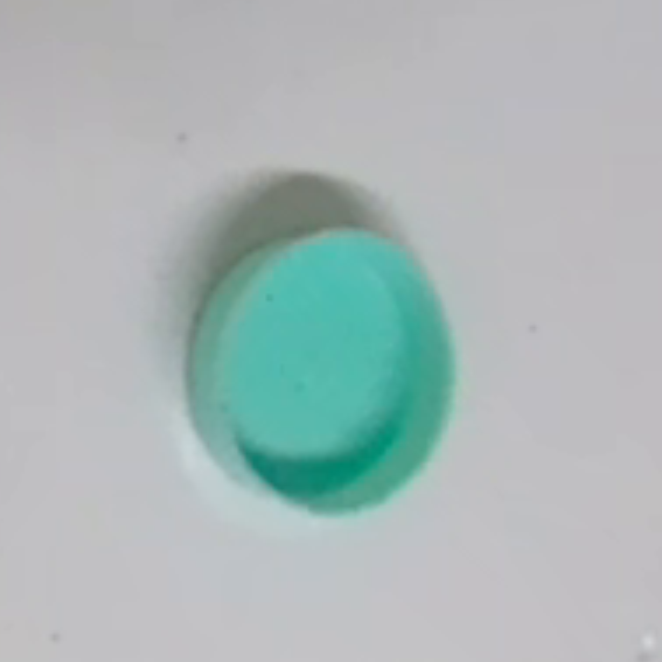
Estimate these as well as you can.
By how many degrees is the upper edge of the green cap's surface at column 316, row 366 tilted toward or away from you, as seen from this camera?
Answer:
Toward by 6 degrees.
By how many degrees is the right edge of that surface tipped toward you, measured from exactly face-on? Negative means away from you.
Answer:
-26
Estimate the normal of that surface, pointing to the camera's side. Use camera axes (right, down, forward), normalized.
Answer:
x=0.44, y=0.08, z=-0.90
